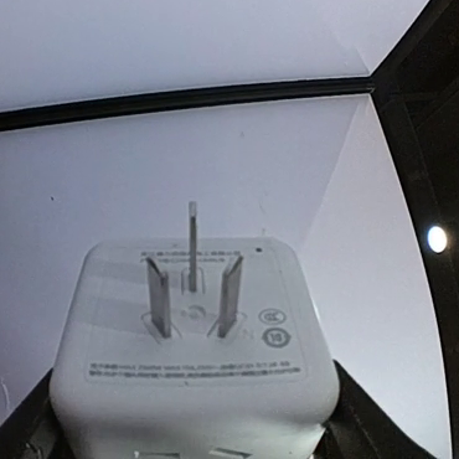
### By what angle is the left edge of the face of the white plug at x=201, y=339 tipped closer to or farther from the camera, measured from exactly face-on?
Closer to the camera by 3°.

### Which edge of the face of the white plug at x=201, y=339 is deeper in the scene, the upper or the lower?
The upper edge.

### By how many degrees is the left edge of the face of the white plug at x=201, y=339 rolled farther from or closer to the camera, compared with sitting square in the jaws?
Closer to the camera by 3°.

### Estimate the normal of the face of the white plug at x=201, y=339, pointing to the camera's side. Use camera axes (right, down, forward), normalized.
[0.07, -0.78, -0.62]

